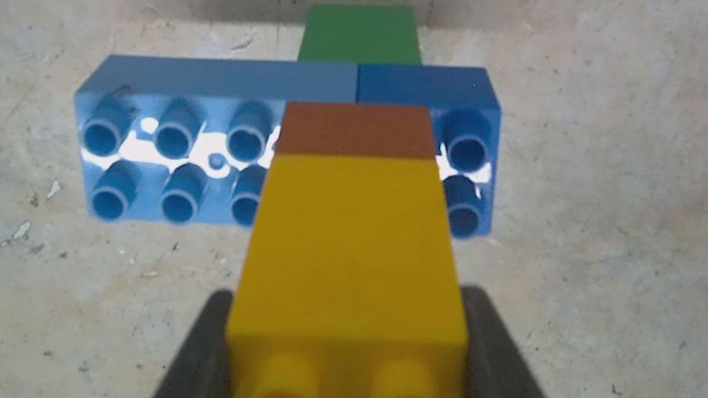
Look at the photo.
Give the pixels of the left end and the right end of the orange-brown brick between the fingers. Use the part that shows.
<276, 127> and <435, 134>

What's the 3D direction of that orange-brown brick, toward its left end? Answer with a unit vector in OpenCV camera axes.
[-1.00, -0.05, 0.06]

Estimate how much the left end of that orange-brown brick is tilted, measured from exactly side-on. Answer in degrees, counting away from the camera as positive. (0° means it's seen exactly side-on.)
4

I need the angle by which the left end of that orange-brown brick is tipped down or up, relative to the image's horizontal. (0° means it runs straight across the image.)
up by 3°

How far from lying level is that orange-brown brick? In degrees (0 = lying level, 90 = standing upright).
2°

